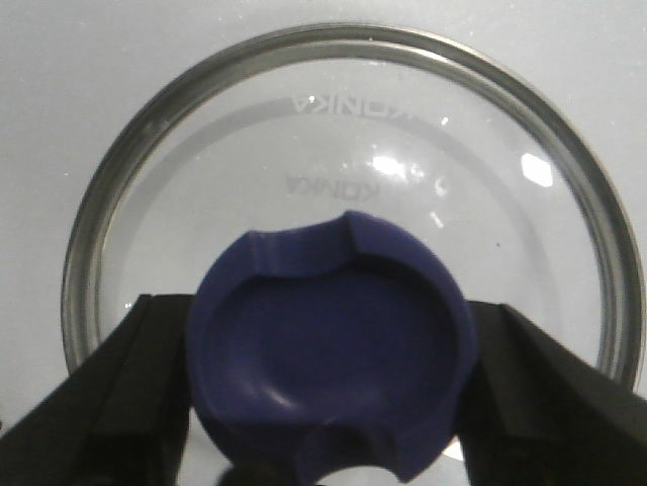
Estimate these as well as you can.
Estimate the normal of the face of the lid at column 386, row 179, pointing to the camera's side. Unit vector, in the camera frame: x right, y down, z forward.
[-0.04, 0.08, -1.00]
